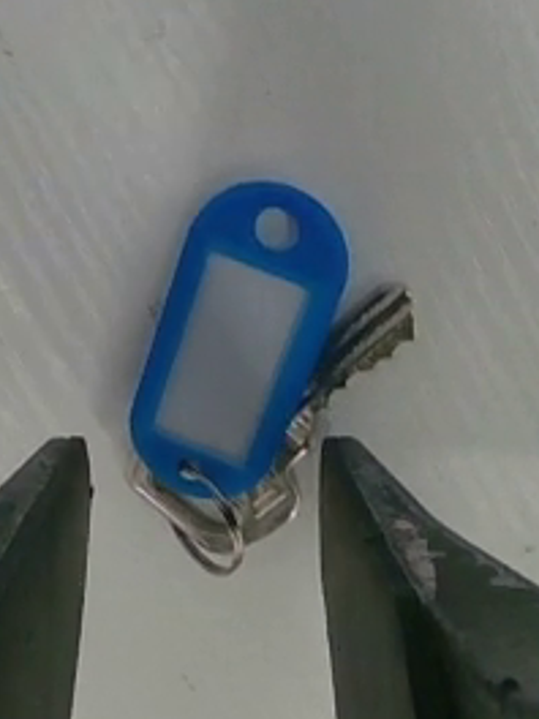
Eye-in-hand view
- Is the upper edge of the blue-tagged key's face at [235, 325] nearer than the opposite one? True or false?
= true
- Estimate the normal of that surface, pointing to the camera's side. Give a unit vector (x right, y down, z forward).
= (-0.19, 0.48, -0.86)
